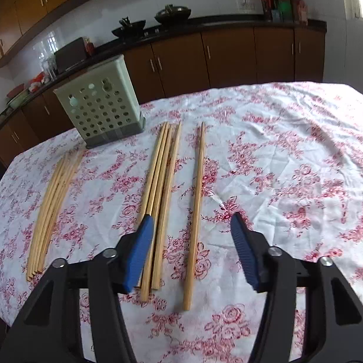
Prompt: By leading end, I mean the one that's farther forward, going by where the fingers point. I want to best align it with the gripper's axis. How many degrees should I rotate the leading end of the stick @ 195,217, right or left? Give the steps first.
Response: Ends: upper 203,122; lower 186,310
Axis, lower to upper (right, down, forward): x=0.13, y=-0.77, z=0.62
Fingers: x=0.06, y=-0.31, z=0.95
Result: turn it 6 degrees left

